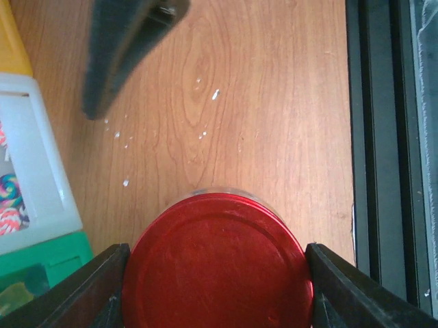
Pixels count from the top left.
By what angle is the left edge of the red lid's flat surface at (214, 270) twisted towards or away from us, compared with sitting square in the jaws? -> Away from us by 1 deg
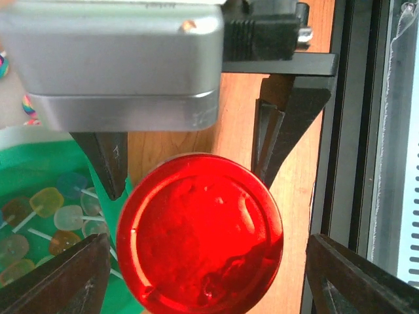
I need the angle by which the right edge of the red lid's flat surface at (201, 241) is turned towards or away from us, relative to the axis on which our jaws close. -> Away from us by 8 deg
